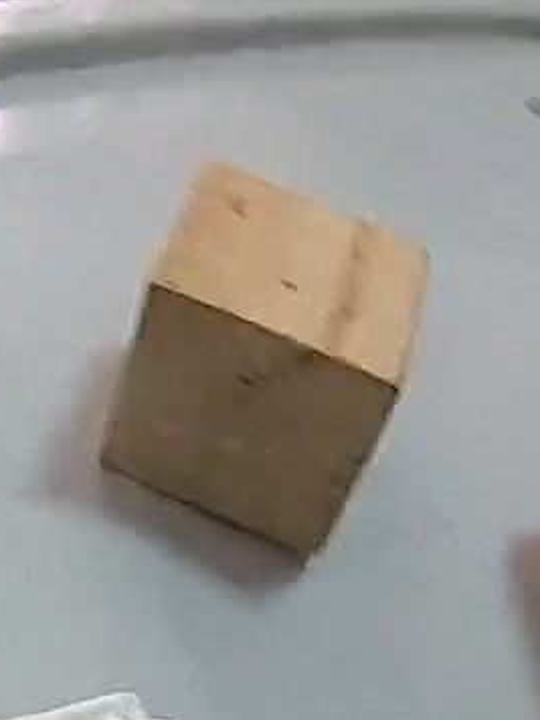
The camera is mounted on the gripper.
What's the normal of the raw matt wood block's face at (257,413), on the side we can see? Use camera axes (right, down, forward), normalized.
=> [-0.32, 0.61, -0.73]
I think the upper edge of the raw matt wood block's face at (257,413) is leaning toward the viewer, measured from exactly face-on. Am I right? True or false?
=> true
